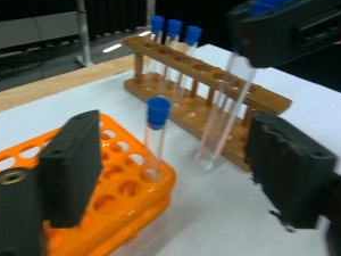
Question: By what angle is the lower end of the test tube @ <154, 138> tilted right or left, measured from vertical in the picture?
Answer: Left by 6 degrees.

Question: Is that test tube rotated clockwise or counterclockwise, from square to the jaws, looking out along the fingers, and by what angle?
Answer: Clockwise by 4 degrees.

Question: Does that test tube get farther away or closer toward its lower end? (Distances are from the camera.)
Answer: Farther away.

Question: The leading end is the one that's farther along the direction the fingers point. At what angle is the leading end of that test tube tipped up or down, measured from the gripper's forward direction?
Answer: Down by 71 degrees.

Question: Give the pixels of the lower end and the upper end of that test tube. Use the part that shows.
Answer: <150, 181> and <158, 97>

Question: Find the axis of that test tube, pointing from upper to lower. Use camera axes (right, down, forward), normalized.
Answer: [-0.11, 0.78, 0.62]

